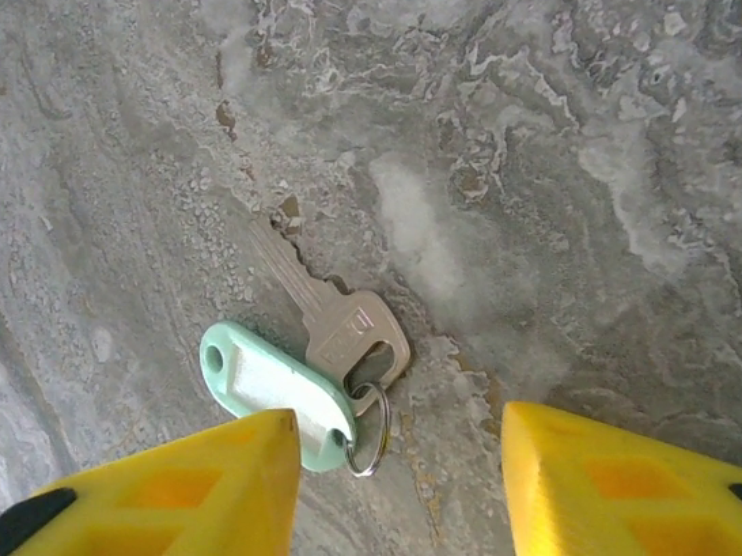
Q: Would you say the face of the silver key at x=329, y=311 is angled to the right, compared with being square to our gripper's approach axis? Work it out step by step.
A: Normal (right, down, forward): x=-0.56, y=-0.03, z=-0.83
Fingers: x=0.04, y=-0.50, z=0.86
Result: No.
